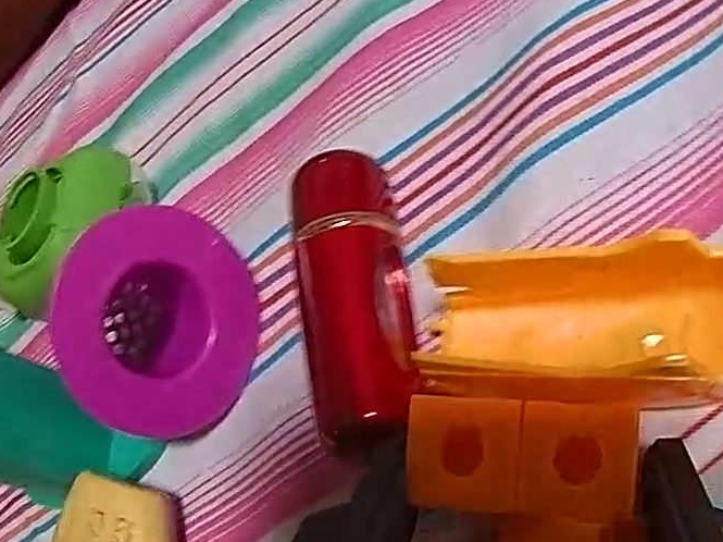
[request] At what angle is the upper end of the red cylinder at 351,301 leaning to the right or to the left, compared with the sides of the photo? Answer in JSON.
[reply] {"direction": "left", "degrees": 7}
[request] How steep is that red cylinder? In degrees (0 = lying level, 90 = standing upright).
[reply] 5 deg.
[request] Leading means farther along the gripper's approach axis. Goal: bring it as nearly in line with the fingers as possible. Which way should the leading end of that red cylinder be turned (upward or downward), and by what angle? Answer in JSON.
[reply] {"turn": "down", "degrees": 57}
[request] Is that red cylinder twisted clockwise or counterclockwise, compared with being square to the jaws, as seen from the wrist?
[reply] CCW.
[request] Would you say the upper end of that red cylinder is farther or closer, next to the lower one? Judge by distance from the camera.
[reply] Farther.
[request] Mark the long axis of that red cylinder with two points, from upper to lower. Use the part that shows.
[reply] 335,151 and 373,450
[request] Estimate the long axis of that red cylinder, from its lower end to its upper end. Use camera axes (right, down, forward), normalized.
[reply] x=-0.12, y=-0.93, z=0.35
